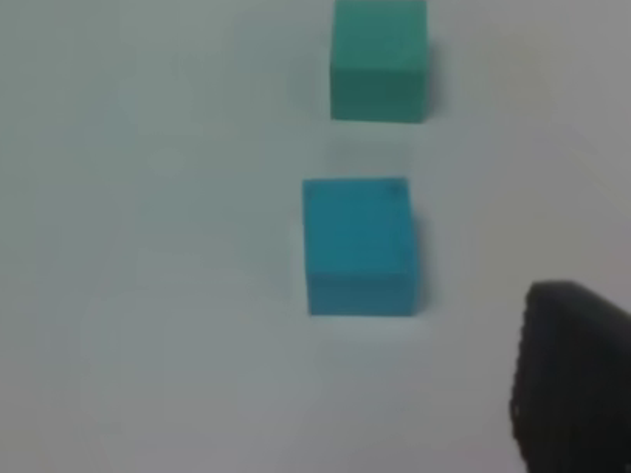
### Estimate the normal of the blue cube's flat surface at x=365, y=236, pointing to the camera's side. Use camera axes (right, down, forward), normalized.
x=-0.02, y=-0.43, z=-0.90

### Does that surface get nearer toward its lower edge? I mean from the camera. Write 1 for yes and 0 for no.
1

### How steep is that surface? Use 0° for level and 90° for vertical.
5 deg

